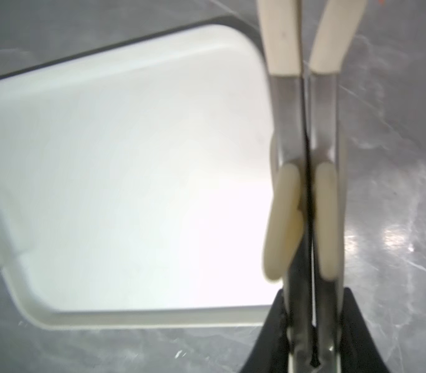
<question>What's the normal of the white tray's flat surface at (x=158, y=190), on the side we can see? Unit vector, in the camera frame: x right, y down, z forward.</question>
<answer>[-0.53, 0.23, -0.82]</answer>
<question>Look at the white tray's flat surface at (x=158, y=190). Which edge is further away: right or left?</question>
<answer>left</answer>
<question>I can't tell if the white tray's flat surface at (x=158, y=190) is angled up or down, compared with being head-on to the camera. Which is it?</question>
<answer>down</answer>
